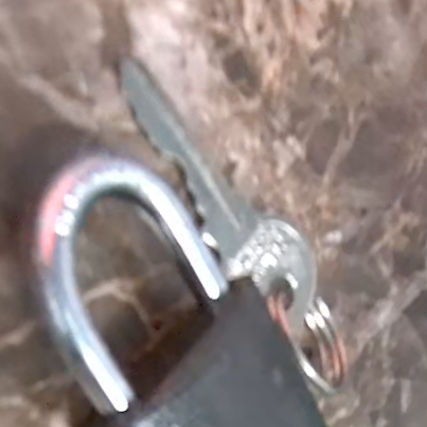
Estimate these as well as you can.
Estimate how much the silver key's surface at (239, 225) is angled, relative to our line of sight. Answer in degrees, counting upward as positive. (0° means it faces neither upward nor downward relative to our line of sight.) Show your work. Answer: Normal (right, down, forward): x=0.44, y=-0.18, z=-0.88
Result: 11
